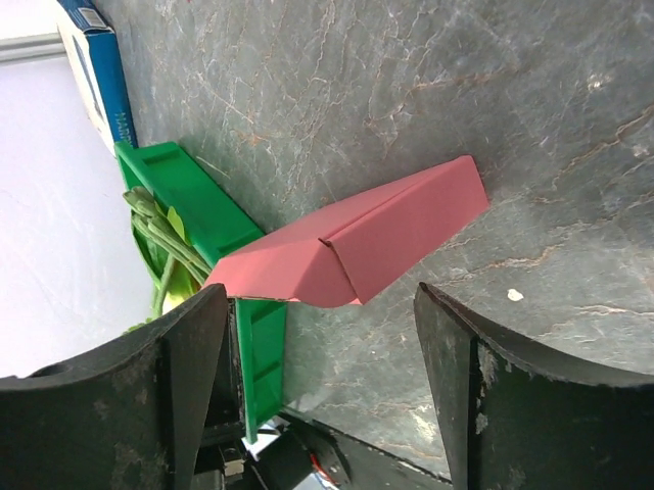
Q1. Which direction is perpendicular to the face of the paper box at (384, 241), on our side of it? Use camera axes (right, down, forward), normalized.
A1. (0.50, -0.12, -0.86)

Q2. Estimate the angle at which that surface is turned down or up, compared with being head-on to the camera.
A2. 9° up.

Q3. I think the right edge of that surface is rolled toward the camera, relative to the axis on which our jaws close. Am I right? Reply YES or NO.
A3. NO

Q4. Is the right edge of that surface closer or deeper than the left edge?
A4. Deeper.

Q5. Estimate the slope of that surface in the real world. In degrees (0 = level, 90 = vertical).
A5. 89°.

